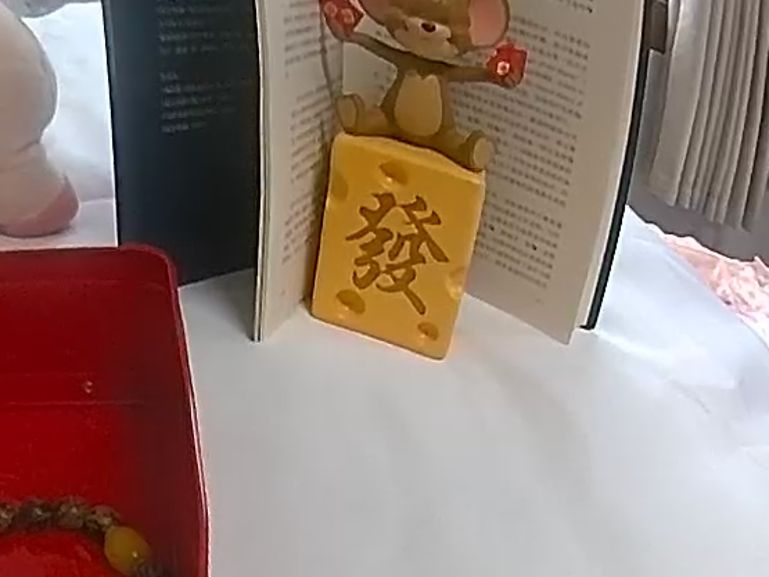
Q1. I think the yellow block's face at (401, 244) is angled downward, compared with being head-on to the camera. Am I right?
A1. yes

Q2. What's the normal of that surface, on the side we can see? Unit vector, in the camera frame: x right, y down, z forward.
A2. x=-0.13, y=0.34, z=-0.93

